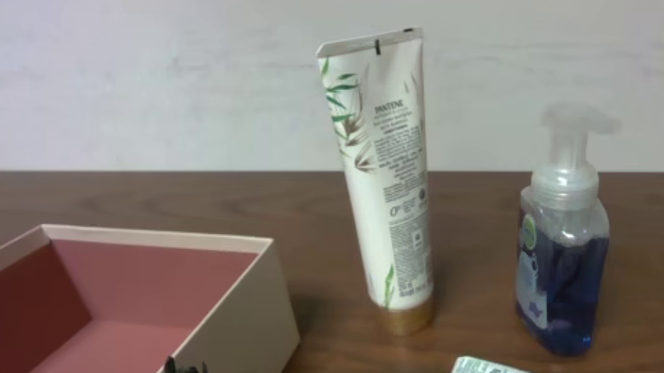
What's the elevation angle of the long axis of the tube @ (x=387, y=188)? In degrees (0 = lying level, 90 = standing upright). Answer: 86 deg
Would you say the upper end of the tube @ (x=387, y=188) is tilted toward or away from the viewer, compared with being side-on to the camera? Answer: Toward the viewer
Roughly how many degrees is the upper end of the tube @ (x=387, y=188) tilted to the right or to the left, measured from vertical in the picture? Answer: 6 deg to the left
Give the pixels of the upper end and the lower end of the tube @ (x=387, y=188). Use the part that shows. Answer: (x=369, y=32) and (x=403, y=334)
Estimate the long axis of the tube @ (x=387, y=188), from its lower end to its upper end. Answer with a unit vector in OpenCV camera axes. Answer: [-0.15, -0.93, -0.33]
